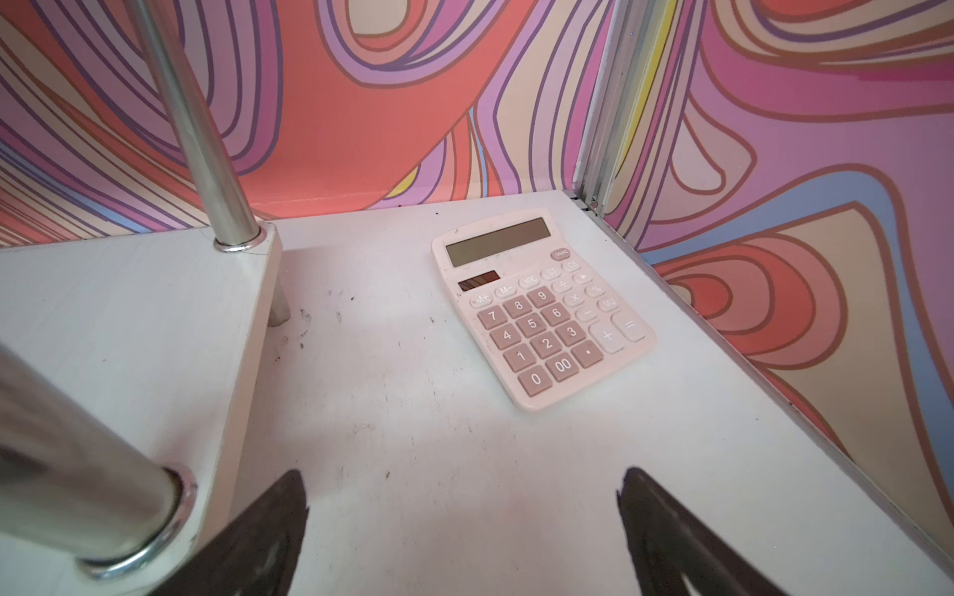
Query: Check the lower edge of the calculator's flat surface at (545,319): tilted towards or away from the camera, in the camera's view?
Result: Towards.
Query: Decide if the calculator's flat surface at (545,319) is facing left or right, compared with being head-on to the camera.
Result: Right.
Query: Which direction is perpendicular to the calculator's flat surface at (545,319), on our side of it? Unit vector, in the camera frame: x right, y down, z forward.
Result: x=0.10, y=-0.66, z=-0.75
